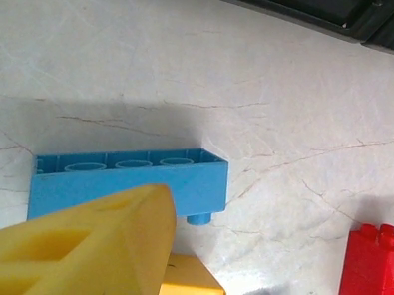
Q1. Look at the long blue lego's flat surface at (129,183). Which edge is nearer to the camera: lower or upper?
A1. upper

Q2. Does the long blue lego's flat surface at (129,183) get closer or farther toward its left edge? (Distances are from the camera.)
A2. closer

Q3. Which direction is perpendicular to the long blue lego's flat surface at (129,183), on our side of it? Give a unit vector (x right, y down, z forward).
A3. [0.31, 0.19, -0.93]

